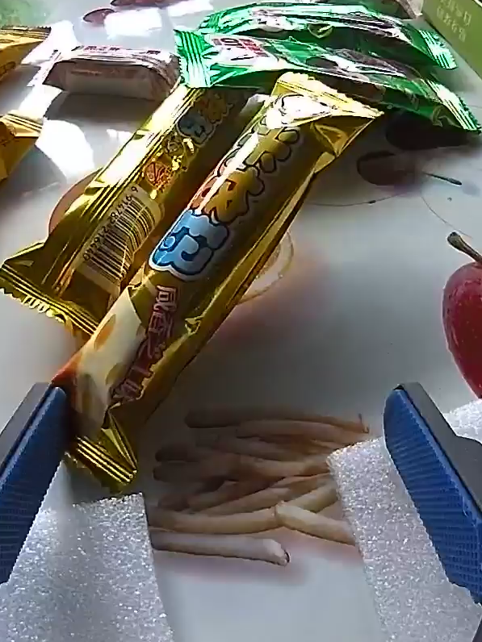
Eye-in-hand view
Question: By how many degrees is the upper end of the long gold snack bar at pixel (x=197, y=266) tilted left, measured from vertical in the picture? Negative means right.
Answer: -36

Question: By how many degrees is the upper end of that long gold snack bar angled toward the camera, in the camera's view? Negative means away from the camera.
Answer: -6

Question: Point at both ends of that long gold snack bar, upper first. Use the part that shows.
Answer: (x=333, y=79) and (x=62, y=455)

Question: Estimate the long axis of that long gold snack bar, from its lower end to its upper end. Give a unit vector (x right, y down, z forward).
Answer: [0.57, -0.82, 0.05]

